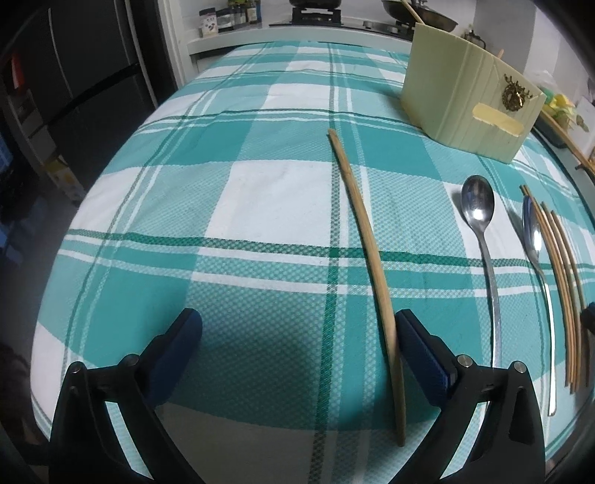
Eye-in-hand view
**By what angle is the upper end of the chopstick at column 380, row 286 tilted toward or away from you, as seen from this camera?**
away by 31 degrees

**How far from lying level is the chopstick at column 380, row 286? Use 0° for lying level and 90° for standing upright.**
1 degree

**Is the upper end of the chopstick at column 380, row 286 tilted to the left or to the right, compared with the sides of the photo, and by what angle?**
left by 13 degrees

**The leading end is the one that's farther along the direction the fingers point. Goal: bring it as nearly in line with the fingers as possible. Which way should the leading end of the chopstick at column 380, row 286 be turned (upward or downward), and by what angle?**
turn it down by 43 degrees

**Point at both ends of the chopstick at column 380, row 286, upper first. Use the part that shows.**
column 330, row 128 and column 402, row 446

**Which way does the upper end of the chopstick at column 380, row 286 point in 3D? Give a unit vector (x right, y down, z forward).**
[-0.08, -0.84, 0.54]

